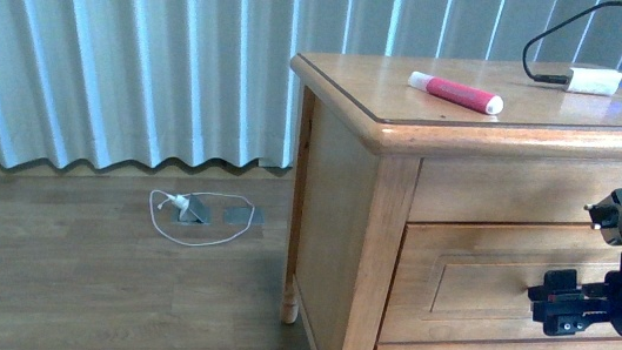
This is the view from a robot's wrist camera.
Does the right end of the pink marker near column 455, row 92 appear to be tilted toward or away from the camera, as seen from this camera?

Toward the camera

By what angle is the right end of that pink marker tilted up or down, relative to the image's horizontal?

19 degrees down

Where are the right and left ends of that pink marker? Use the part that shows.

column 502, row 108 and column 409, row 77

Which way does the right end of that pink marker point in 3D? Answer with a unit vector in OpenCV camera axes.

x=0.36, y=0.34, z=-0.87

